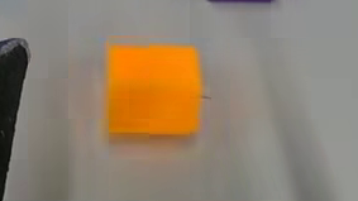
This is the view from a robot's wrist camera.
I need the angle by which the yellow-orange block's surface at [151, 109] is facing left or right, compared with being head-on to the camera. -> 4 degrees right.
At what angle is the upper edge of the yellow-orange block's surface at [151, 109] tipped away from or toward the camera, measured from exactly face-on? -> 46 degrees toward.
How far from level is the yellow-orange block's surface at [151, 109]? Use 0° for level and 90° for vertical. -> 80 degrees.
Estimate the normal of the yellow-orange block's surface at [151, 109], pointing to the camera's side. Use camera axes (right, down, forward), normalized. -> (0.09, 0.71, -0.70)
